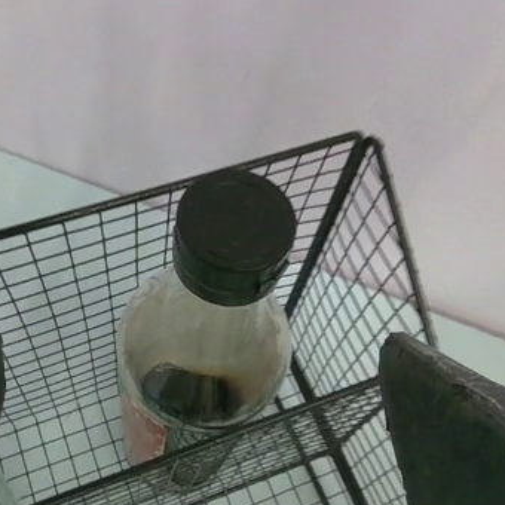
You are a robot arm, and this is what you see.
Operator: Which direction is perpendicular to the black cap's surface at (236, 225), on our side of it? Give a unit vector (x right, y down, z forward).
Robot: [0.15, -0.46, -0.87]
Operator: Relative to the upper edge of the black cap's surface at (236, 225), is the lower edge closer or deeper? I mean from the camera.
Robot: closer
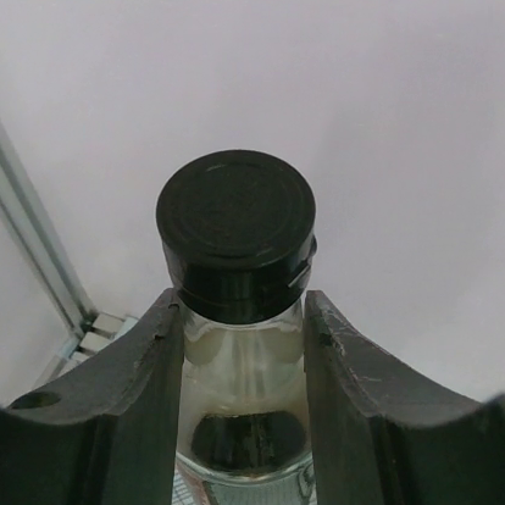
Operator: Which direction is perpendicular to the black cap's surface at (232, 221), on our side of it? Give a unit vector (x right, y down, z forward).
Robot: [0.00, -0.57, -0.82]
